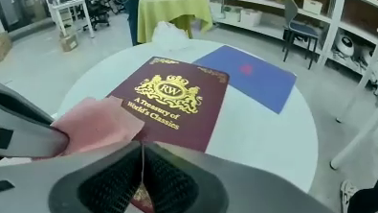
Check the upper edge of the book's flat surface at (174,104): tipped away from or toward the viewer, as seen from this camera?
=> away from the viewer
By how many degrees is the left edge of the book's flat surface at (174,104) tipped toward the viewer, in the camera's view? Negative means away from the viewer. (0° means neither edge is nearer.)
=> 0
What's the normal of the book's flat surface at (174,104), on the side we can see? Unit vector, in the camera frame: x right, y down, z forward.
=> x=0.07, y=-0.66, z=-0.75
